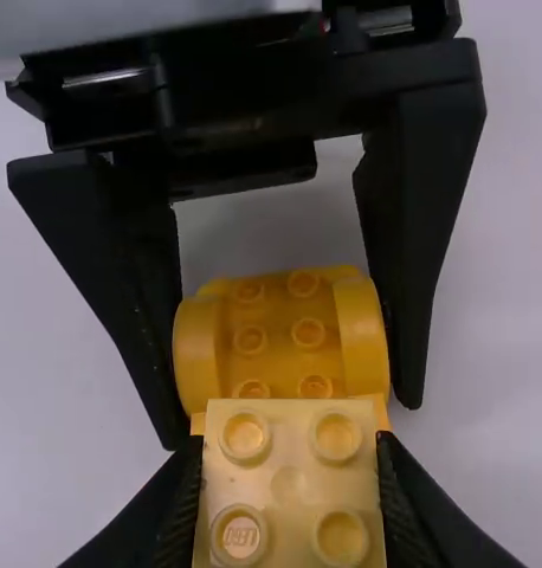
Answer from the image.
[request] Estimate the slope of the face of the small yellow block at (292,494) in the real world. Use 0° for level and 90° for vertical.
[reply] 7 degrees
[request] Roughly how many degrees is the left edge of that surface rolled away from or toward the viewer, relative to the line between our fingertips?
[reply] 1 degree toward the viewer
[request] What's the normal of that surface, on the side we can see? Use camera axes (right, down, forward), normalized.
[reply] (-0.03, -0.46, -0.89)
